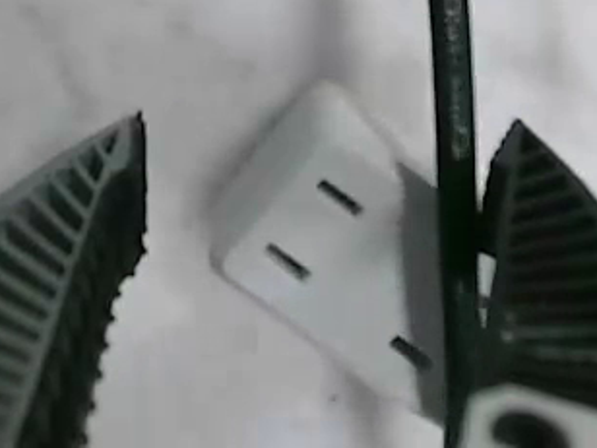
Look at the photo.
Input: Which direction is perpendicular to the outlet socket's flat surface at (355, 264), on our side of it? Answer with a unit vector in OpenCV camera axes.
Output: x=-0.09, y=0.40, z=-0.91
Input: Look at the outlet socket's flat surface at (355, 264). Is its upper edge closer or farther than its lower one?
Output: closer
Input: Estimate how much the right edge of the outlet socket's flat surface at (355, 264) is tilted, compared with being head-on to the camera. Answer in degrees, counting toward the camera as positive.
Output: 2
